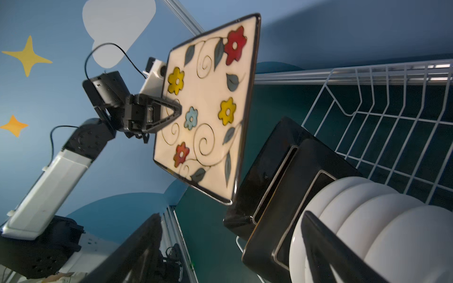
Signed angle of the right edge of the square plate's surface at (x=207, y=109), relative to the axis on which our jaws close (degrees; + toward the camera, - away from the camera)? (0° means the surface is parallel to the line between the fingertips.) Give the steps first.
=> Normal (right, down, forward): [-0.64, -0.04, -0.77]
Line between the fingertips: [1.00, 0.01, -0.01]
Result: 39
